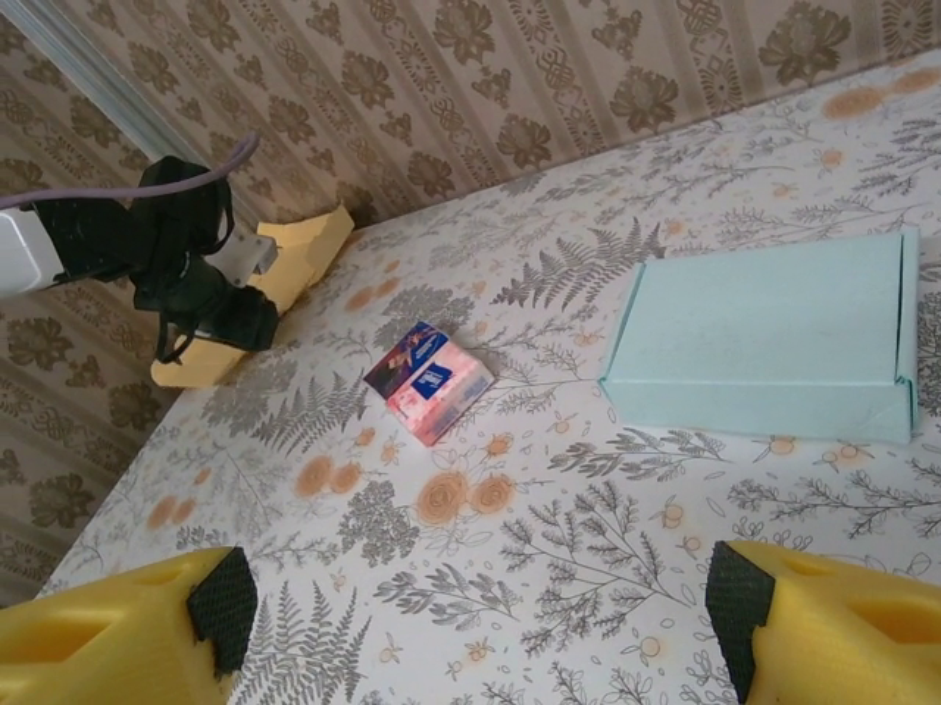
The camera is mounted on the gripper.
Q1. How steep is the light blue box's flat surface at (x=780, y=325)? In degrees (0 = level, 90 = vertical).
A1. 1°

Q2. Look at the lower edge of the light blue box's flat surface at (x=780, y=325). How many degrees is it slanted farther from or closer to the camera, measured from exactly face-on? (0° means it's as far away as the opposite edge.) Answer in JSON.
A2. {"direction": "closer", "degrees": 42}

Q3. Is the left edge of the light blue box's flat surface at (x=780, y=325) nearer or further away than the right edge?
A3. further away

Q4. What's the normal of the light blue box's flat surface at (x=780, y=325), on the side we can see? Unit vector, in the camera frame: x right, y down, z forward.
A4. x=-0.51, y=-0.62, z=-0.59

